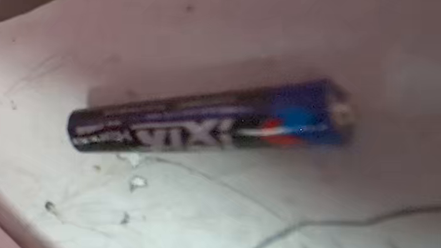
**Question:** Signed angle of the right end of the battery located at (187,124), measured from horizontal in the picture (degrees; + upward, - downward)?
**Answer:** 4

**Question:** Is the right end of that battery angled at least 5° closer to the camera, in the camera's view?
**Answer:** Yep

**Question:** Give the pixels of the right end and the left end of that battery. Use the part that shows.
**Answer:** (352,113) and (67,132)

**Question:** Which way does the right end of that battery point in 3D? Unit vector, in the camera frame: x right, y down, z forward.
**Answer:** [0.93, -0.13, -0.34]

